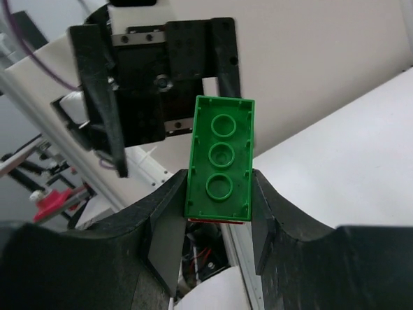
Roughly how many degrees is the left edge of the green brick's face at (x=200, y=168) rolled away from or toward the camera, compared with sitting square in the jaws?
toward the camera by 4 degrees

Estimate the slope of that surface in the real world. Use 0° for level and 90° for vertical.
53 degrees

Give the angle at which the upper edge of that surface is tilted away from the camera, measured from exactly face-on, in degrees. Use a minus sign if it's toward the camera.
14

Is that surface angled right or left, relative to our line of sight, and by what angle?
left by 2 degrees

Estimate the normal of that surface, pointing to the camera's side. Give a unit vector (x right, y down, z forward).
x=-0.01, y=-0.28, z=-0.96

